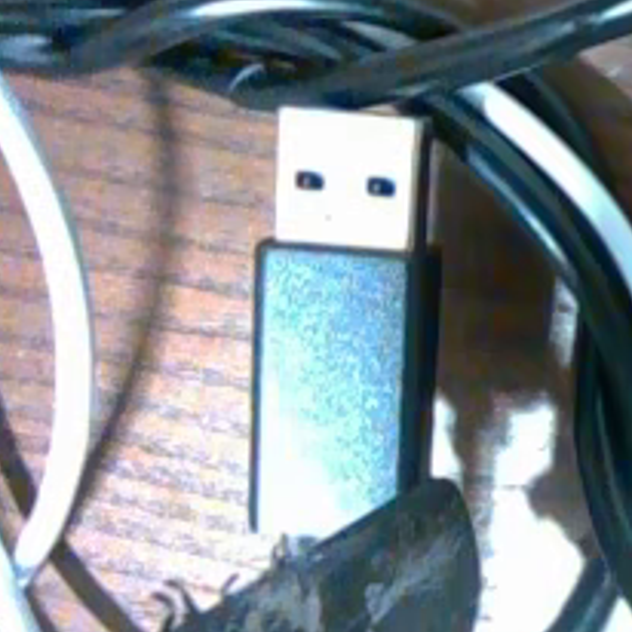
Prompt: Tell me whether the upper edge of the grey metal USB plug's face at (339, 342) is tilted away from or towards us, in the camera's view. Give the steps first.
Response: Normal (right, down, forward): (-0.50, 0.16, -0.85)
Result: towards

